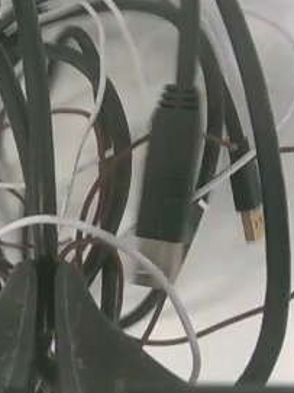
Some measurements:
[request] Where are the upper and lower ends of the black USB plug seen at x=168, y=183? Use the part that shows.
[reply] x=182, y=86 and x=154, y=278
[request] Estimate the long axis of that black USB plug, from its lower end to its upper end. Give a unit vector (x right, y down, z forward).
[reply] [0.14, -0.99, -0.09]
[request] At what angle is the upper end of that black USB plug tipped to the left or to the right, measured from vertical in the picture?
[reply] right by 8 deg
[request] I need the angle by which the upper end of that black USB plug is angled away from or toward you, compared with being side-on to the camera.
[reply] toward by 4 deg
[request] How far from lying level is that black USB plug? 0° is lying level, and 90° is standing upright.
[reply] 9 deg
